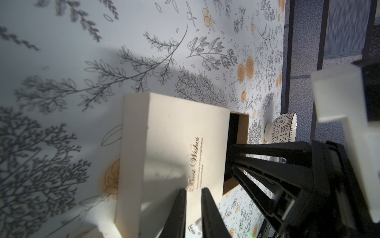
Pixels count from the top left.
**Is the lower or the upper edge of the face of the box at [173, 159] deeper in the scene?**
the lower edge

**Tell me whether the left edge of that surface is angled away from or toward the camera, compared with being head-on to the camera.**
toward the camera

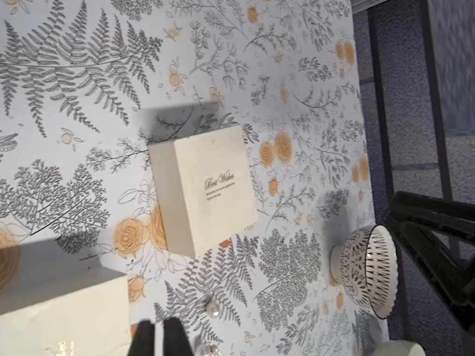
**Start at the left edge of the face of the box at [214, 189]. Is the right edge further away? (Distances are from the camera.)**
yes

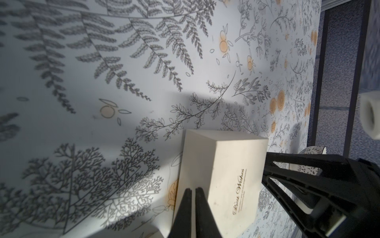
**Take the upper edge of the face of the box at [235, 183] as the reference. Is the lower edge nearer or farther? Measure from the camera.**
farther

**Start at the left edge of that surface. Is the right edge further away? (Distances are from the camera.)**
yes

